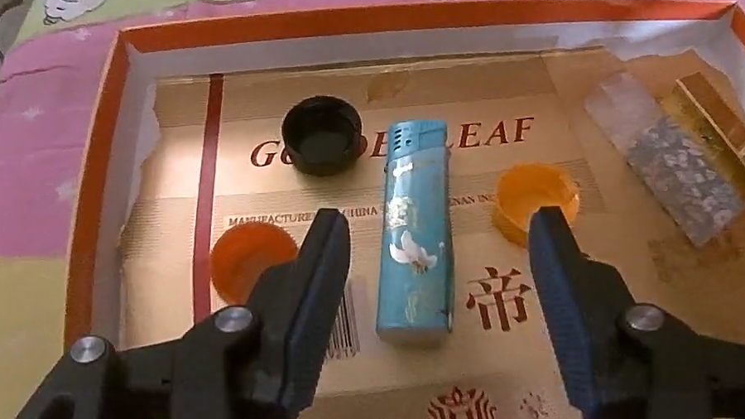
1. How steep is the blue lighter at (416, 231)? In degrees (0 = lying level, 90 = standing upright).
3°
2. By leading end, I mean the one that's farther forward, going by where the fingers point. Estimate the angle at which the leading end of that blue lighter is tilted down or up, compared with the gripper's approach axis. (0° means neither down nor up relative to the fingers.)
Up by 31°
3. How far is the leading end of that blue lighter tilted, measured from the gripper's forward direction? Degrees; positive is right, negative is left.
-1
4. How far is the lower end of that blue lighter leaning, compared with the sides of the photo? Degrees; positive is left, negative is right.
1
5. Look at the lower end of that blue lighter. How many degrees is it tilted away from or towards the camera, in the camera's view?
Towards by 29°
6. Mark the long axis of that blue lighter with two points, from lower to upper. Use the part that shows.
(415, 342) and (418, 119)
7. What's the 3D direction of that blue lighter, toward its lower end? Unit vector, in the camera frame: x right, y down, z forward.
x=-0.06, y=0.87, z=-0.49
